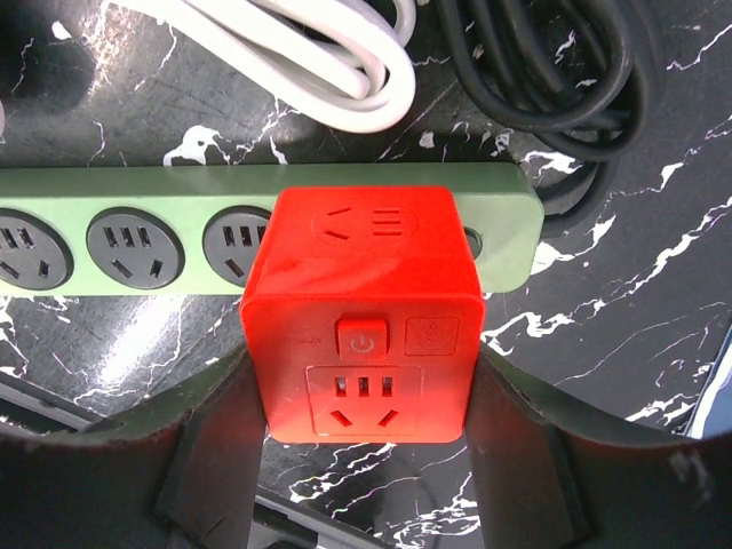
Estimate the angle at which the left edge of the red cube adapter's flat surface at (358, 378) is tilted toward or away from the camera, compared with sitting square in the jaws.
0 deg.
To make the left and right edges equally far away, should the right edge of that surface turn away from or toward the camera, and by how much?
Turn it away from the camera by 1 deg.
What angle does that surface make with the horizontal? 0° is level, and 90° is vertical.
1 deg.
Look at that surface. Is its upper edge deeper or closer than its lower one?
Closer.
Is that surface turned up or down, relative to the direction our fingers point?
Up.
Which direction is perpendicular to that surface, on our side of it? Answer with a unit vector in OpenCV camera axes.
x=0.00, y=0.56, z=-0.83
